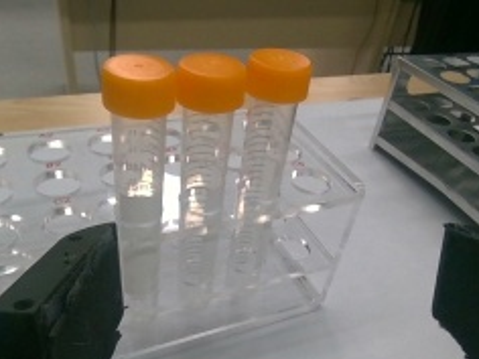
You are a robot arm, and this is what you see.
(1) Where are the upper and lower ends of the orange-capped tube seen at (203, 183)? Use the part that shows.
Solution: (213, 53) and (193, 305)
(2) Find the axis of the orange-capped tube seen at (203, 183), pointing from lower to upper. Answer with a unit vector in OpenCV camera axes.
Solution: x=0.12, y=-0.83, z=-0.55
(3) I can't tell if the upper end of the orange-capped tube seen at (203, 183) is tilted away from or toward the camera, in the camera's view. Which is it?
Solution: Toward.
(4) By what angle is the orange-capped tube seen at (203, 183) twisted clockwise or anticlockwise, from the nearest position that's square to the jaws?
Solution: Clockwise by 7°.
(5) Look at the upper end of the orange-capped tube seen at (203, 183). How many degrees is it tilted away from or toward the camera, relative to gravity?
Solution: 0°.
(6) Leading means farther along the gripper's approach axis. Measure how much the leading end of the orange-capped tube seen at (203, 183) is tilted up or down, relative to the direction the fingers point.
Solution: Down by 66°.
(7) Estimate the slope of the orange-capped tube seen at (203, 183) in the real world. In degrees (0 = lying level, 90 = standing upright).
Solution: 90°.
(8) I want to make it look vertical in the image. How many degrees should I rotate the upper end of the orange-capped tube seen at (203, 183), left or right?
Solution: Turn it left by 5°.
